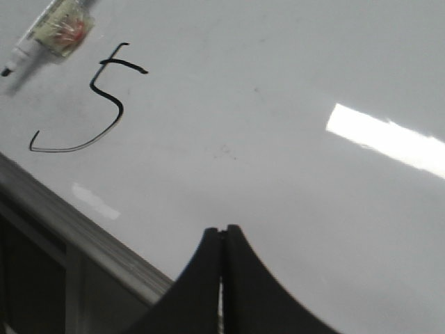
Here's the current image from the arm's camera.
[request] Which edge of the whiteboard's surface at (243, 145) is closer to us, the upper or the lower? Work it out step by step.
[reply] Normal (right, down, forward): x=-0.22, y=-0.28, z=-0.94
Result: Lower.
